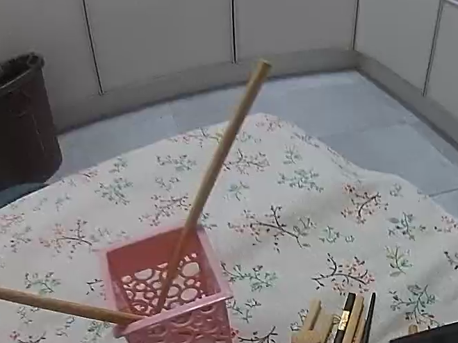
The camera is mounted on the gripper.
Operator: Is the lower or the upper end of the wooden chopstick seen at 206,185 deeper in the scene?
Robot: The lower end.
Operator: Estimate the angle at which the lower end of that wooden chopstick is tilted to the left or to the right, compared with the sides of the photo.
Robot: To the left by 24 deg.
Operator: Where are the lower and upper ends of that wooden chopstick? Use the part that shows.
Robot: 155,314 and 267,61
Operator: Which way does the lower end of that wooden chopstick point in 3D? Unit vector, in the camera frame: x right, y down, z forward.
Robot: x=-0.39, y=0.86, z=0.32
